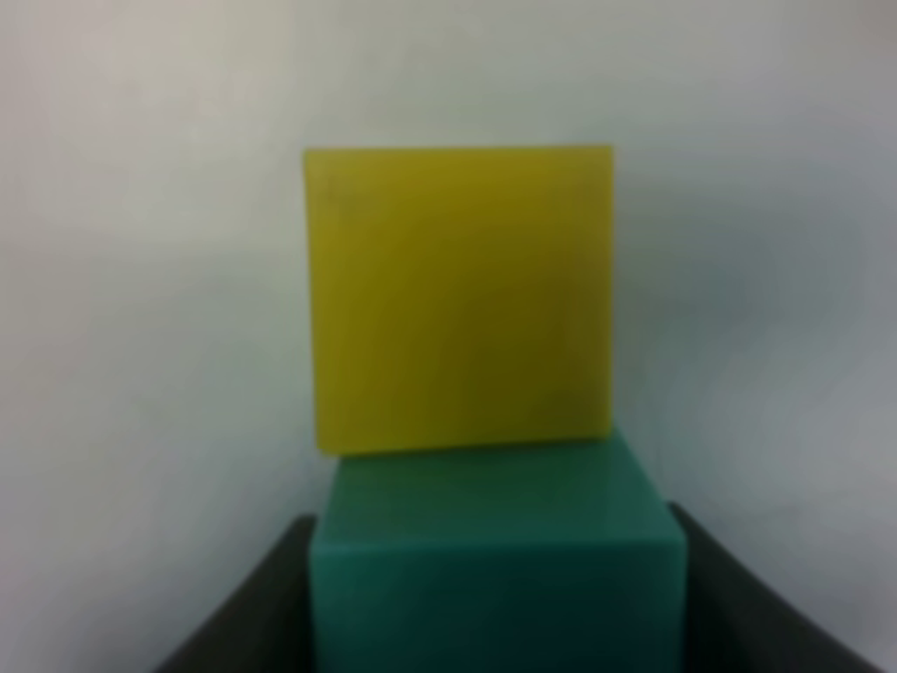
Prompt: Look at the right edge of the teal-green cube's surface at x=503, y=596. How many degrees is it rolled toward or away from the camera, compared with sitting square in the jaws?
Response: toward by 1 degree

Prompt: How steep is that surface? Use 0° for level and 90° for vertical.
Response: 7 degrees

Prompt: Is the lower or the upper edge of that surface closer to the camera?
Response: upper

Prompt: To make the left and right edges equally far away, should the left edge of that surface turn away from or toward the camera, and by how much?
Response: turn it away from the camera by 5 degrees

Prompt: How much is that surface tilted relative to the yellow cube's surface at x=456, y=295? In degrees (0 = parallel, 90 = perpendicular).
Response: 8 degrees

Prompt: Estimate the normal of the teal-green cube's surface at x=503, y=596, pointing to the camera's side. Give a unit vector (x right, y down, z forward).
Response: (0.02, 0.19, -0.98)

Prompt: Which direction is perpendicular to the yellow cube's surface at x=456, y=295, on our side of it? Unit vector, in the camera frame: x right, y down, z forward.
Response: (0.16, 0.16, -0.97)

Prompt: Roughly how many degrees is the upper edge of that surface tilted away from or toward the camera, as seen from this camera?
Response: toward by 6 degrees

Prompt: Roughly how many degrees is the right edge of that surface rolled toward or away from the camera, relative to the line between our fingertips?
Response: away by 7 degrees

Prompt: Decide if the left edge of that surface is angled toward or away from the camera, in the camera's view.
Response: toward

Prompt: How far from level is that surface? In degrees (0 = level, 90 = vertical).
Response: 1 degree

